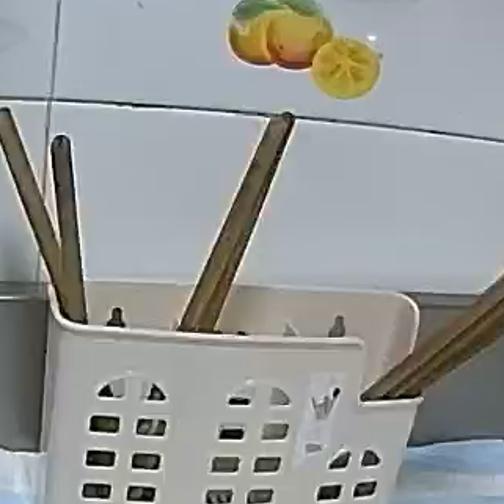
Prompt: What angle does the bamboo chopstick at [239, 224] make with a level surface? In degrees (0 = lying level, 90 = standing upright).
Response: 76 degrees

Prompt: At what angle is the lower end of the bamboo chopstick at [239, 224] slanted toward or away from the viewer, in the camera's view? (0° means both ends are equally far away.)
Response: away from the viewer by 17 degrees

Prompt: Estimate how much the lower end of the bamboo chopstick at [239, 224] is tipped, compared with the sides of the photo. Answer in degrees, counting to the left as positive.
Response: 23

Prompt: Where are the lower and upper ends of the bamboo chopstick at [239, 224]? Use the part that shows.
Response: [191, 335] and [285, 112]

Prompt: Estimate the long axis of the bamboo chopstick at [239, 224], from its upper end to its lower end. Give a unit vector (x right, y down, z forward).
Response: x=-0.38, y=0.87, z=0.30

